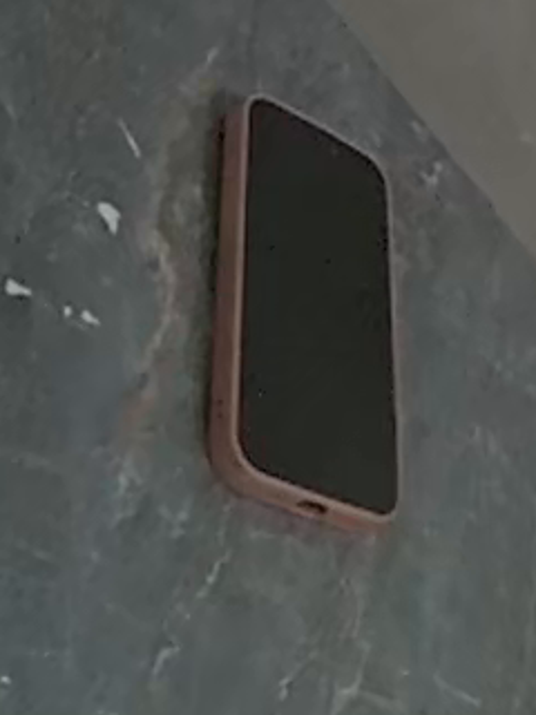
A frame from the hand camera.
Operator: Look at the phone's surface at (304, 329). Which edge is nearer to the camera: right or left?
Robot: left
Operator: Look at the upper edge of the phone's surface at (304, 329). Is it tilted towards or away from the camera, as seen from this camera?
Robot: away
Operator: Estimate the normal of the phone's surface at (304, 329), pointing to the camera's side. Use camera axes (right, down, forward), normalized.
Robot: x=0.66, y=-0.45, z=-0.60
